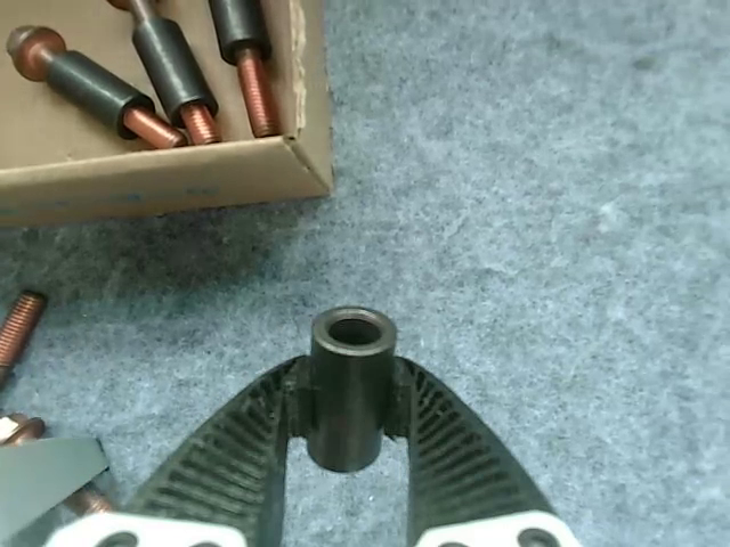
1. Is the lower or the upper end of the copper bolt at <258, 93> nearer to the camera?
lower
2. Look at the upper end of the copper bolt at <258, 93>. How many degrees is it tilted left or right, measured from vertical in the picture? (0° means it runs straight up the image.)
15° left
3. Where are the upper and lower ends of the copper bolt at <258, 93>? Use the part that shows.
<246, 47> and <269, 136>
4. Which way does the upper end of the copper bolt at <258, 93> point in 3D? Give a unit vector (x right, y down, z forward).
(-0.26, -0.96, 0.07)
